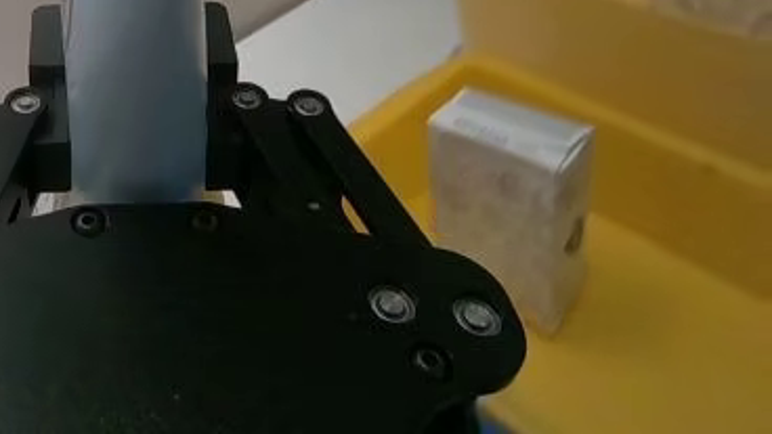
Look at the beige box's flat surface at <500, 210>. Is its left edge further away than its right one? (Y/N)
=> Y
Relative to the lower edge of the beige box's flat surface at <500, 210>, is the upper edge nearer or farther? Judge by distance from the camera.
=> Nearer.
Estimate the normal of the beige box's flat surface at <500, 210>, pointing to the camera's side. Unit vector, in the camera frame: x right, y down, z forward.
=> x=-0.56, y=0.54, z=-0.63
